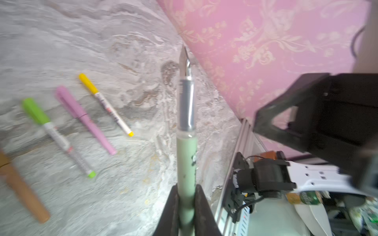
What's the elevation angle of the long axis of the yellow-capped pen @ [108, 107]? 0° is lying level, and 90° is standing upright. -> 1°
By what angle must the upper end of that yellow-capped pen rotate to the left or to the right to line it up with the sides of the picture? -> Turn it to the right by 40°
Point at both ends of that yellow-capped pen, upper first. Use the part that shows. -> [80, 73] and [132, 136]
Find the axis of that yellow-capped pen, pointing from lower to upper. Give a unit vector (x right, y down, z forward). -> x=-0.61, y=-0.78, z=-0.17
